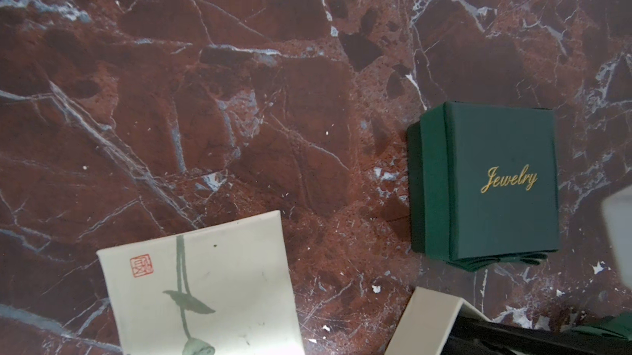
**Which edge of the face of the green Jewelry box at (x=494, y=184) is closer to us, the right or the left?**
The left edge

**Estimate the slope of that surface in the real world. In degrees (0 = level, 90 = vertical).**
0°

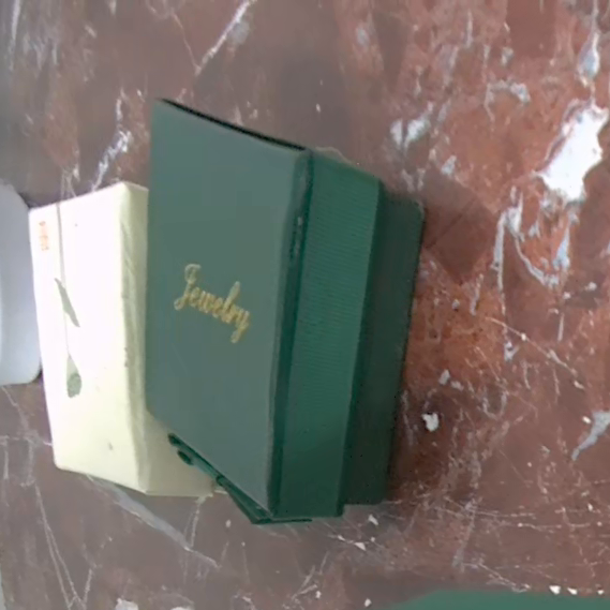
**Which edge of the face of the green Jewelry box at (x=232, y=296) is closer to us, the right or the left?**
The right edge

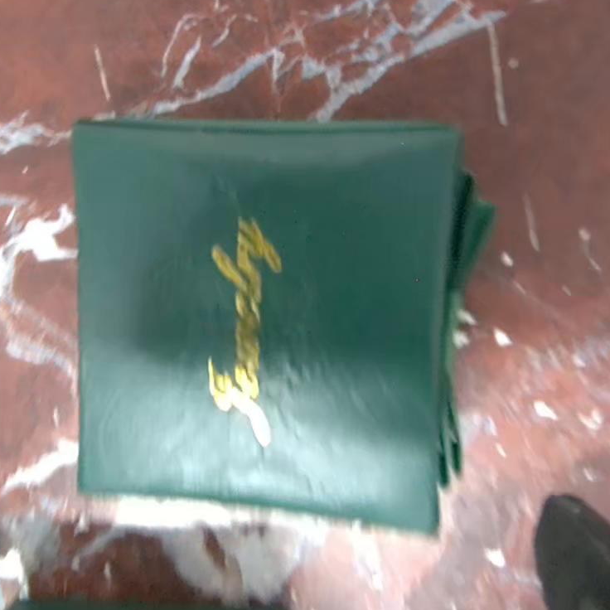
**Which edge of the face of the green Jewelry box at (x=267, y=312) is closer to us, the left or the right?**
The right edge

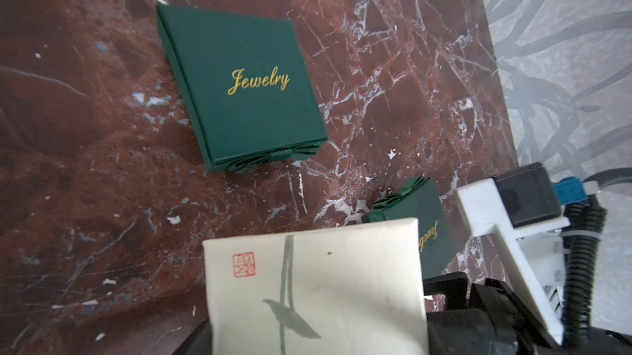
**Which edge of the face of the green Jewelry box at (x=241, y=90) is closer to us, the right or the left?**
The left edge

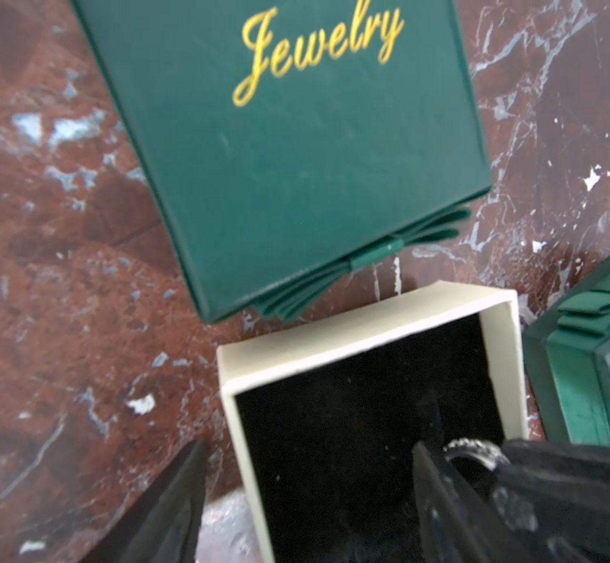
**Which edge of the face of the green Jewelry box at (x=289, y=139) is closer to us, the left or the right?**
The left edge

